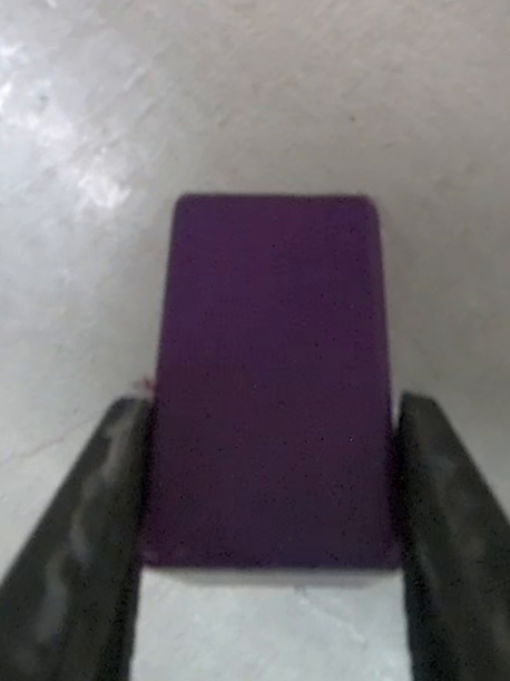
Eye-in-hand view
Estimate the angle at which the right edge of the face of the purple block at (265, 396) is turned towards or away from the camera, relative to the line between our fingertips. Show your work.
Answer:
Normal (right, down, forward): [-0.02, -0.21, -0.98]
Line between the fingertips: [1.00, 0.00, -0.02]
Result: 0°
